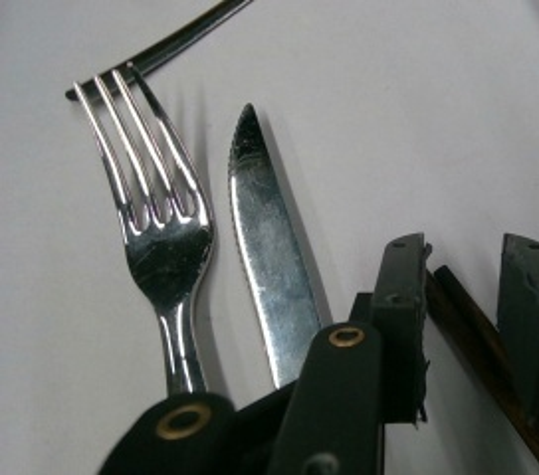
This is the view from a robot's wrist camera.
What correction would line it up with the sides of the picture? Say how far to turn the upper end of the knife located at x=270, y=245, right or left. turn it right by 15°
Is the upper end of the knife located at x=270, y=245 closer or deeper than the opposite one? deeper
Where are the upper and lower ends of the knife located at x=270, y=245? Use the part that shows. x=234, y=107 and x=306, y=378
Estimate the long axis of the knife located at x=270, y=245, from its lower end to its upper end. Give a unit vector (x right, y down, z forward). x=-0.22, y=-0.86, z=0.45
